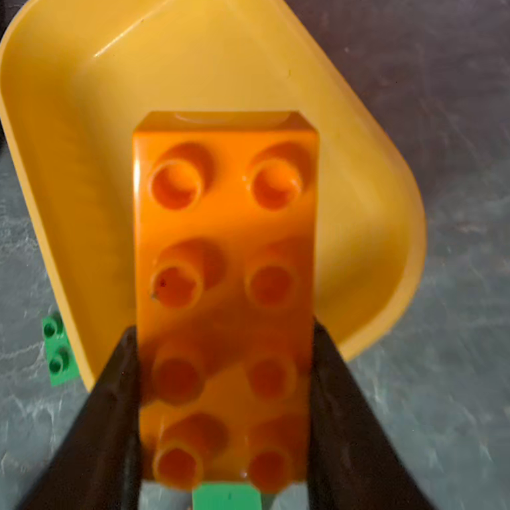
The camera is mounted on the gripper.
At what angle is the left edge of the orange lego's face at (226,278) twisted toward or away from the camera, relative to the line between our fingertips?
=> 2 deg away
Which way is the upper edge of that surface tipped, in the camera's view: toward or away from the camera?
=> toward
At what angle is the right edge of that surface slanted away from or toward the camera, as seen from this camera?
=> 0 deg
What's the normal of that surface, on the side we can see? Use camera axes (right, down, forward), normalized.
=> (0.06, 0.39, -0.92)
